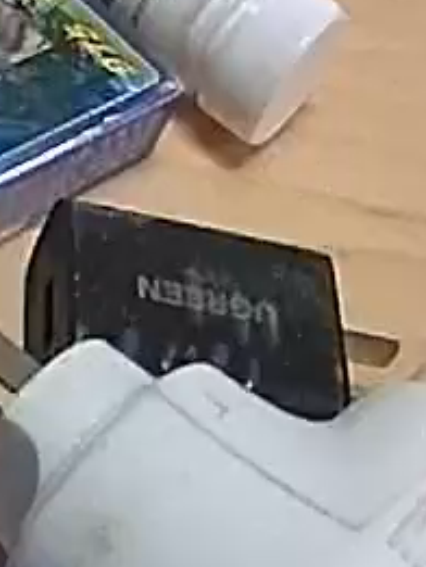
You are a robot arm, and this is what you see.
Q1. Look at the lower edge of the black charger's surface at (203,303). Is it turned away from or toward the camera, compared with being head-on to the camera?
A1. toward the camera

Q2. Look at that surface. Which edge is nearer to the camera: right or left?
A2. the left edge

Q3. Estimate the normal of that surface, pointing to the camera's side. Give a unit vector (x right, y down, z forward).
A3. [0.37, -0.61, -0.70]

